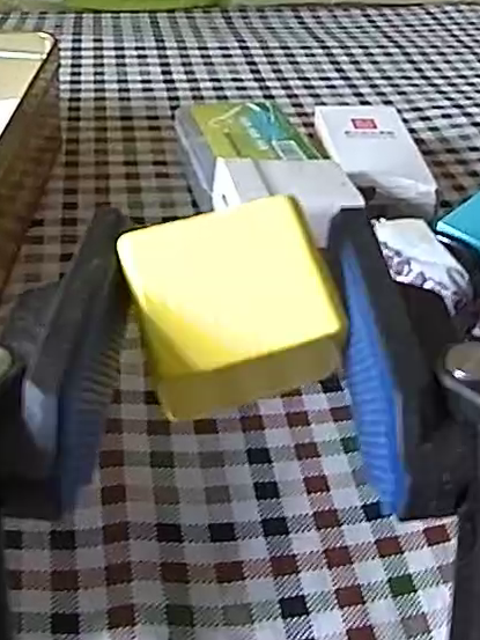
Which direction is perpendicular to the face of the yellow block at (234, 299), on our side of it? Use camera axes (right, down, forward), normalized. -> [-0.01, -0.27, -0.96]
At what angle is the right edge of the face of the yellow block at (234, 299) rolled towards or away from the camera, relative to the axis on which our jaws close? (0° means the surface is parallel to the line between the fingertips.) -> Towards by 2 degrees.
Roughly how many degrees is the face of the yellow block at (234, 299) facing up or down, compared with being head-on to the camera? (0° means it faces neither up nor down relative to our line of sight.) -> Up by 17 degrees.
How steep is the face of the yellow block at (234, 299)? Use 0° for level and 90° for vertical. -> 32 degrees.
